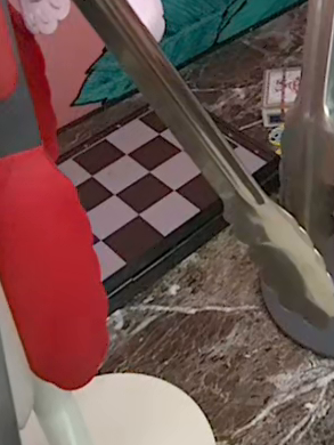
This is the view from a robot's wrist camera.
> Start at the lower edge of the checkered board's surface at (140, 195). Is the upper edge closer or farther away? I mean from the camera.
farther away
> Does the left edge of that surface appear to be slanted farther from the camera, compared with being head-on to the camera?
yes
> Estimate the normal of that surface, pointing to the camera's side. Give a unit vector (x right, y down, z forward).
(-0.20, -0.73, -0.65)
